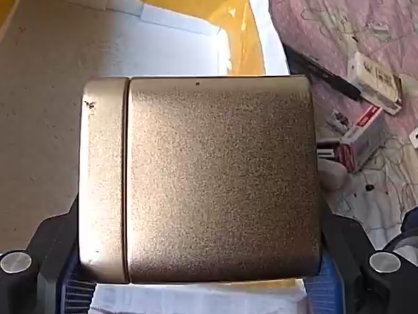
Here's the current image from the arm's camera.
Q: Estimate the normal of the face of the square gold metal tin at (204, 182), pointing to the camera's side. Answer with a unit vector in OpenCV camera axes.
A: x=0.02, y=-0.13, z=-0.99
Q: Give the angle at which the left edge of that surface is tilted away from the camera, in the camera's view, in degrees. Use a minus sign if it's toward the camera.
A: -1
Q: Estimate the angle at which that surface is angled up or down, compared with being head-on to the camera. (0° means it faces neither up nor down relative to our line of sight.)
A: 4° up.
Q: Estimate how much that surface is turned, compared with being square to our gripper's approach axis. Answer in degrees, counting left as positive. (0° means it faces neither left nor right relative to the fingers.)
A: 1
